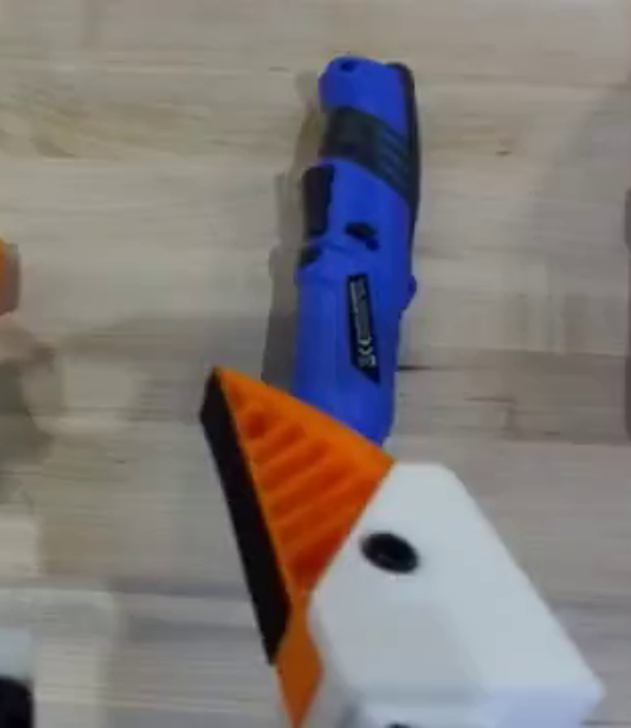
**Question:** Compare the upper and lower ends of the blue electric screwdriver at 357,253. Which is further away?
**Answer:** the upper end

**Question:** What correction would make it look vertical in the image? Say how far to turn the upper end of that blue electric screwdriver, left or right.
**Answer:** turn it left by 6°

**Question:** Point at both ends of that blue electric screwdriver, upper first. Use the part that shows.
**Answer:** 376,54 and 339,438

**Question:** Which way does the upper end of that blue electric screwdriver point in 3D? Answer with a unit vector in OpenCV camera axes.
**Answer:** [0.10, -0.99, 0.14]

